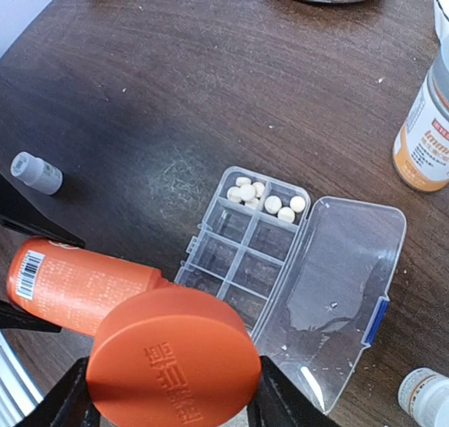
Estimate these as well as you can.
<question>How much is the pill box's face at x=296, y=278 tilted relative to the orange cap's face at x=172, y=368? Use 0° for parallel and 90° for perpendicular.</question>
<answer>37°</answer>
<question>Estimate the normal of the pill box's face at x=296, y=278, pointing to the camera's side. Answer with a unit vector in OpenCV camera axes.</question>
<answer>(-0.19, -0.27, -0.95)</answer>
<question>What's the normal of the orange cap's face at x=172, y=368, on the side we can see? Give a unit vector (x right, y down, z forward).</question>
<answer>(0.23, 0.20, -0.95)</answer>
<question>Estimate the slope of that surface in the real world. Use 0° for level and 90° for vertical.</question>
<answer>38°</answer>
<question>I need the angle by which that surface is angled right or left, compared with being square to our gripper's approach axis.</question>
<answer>4° right</answer>
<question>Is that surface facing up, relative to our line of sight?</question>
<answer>no</answer>
